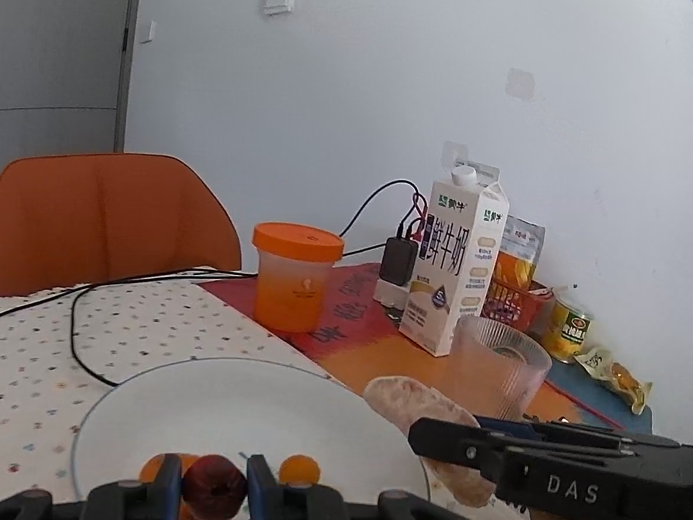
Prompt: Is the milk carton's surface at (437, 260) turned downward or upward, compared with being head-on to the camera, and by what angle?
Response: 2 deg upward

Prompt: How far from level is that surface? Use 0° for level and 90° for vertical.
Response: 89 deg

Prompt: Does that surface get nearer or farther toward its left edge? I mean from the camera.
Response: Farther

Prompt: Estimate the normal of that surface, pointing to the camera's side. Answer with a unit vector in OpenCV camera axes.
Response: (-0.76, 0.00, -0.64)

